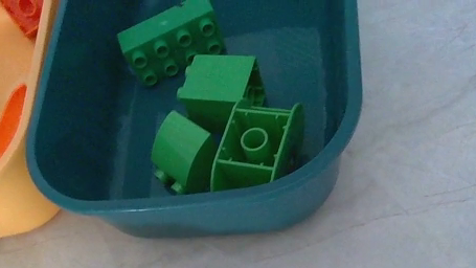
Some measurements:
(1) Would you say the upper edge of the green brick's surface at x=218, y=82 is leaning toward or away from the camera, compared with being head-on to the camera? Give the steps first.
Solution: Normal (right, down, forward): [-0.24, -0.57, -0.78]
Result: away
